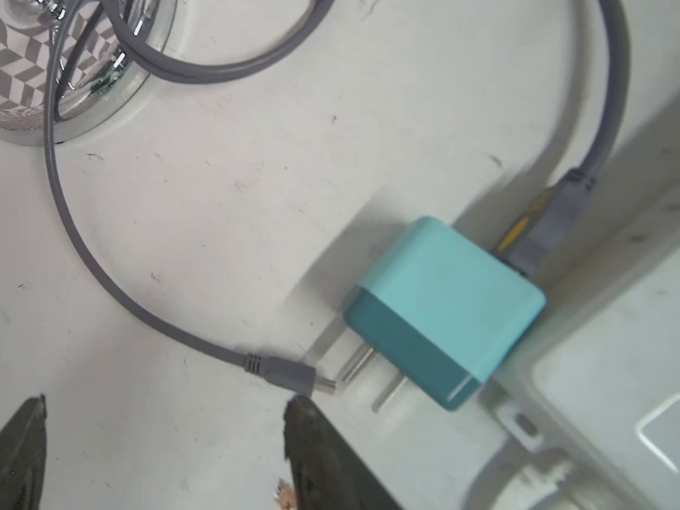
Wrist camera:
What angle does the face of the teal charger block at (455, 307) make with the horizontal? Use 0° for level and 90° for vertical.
5 degrees
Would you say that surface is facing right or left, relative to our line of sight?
right
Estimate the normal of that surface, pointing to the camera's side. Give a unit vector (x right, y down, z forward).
x=0.11, y=-0.09, z=-0.99
